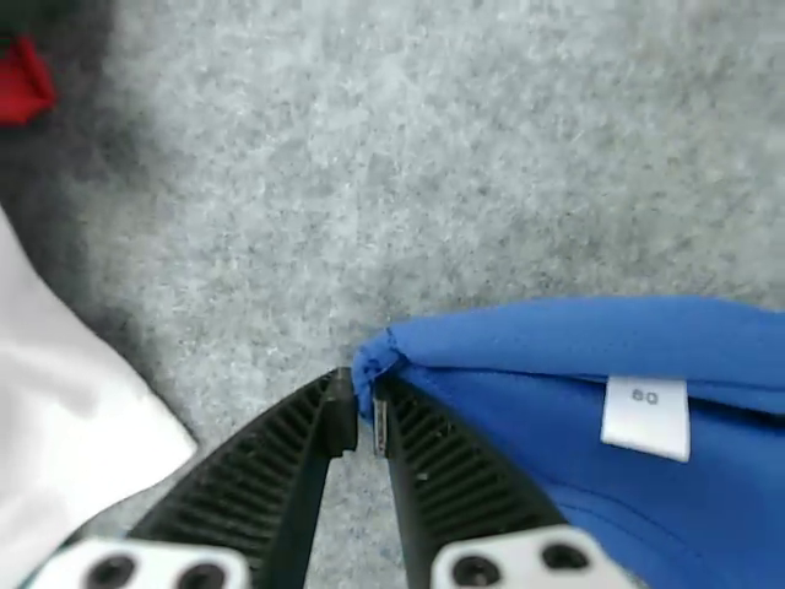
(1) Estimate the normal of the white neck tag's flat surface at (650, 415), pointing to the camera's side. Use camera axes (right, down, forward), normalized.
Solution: x=-0.21, y=-0.27, z=-0.94
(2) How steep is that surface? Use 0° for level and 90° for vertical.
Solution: 27°
